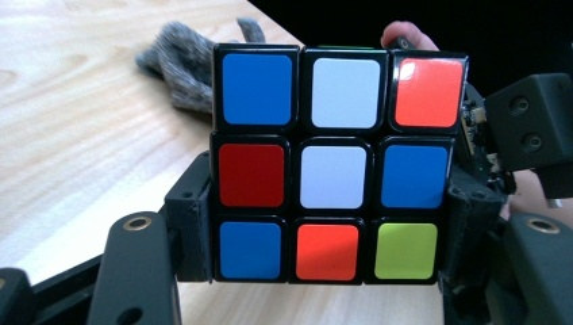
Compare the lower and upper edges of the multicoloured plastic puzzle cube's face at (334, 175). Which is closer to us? The upper edge.
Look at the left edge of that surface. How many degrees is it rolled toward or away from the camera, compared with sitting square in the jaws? Away from the camera by 2°.
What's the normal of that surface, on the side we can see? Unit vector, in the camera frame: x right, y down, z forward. [-0.03, 0.21, -0.98]
